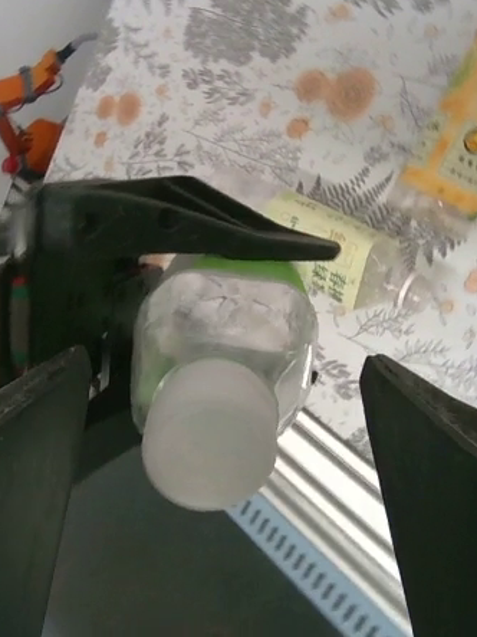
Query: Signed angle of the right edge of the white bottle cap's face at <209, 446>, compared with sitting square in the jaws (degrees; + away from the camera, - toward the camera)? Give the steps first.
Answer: Normal (right, down, forward): [0.06, 0.20, -0.98]
Line between the fingertips: [1.00, 0.00, 0.01]
Result: 3
